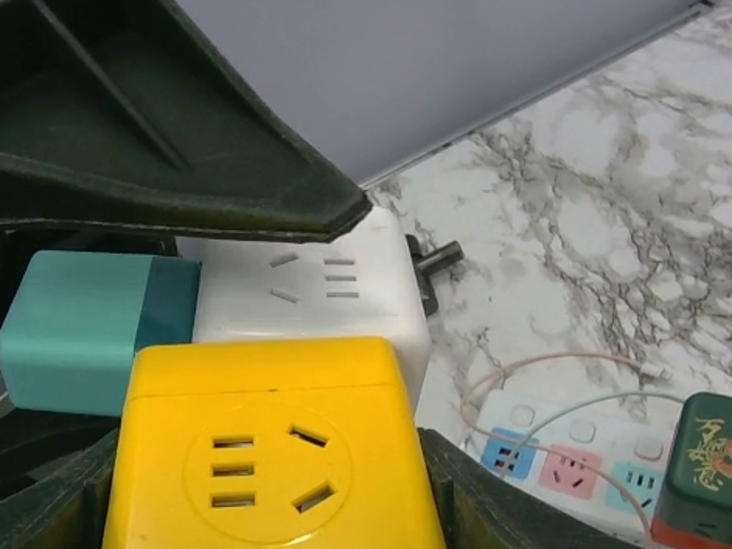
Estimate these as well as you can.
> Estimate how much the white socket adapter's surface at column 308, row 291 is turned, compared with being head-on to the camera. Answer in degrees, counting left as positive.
-2
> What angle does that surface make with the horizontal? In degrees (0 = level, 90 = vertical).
21 deg.
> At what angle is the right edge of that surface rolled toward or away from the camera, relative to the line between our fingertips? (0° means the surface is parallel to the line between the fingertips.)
2 deg away from the camera.
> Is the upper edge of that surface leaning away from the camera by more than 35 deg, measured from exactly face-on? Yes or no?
Yes.
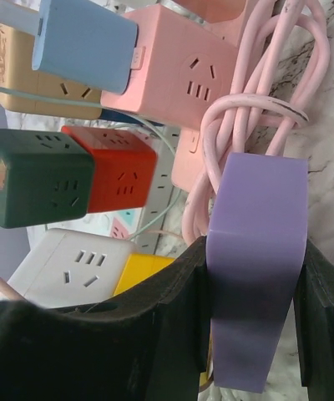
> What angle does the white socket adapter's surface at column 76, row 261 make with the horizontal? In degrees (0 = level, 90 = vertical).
64 deg.
